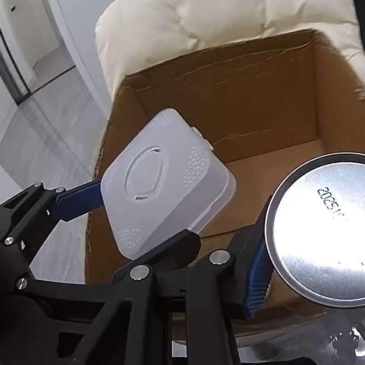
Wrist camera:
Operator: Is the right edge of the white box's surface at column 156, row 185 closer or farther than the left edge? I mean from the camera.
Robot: Closer.
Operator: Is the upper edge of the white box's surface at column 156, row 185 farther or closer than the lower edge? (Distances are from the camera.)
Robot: Farther.
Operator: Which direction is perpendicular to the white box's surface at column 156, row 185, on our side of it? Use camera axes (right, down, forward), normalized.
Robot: [-0.61, -0.41, -0.68]
